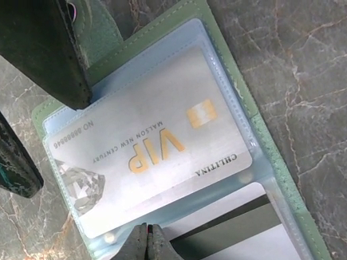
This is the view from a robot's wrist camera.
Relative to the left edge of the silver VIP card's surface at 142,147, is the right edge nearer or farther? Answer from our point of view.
nearer

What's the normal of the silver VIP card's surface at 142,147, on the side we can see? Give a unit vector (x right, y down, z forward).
(-0.30, -0.11, -0.95)

